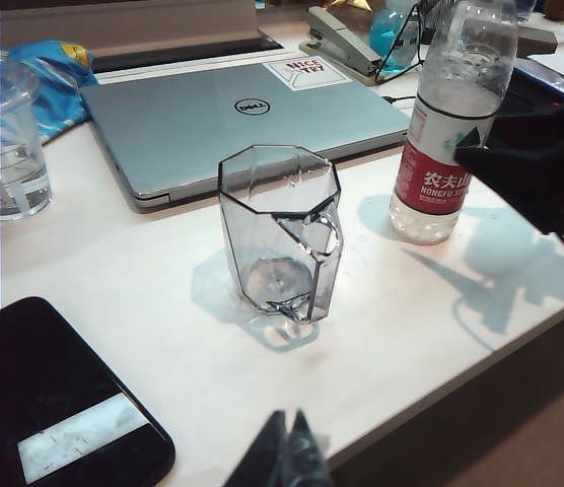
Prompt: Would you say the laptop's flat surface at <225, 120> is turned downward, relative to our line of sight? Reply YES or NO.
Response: NO

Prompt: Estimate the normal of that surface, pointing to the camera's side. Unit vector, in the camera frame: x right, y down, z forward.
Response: (0.02, -0.73, -0.68)

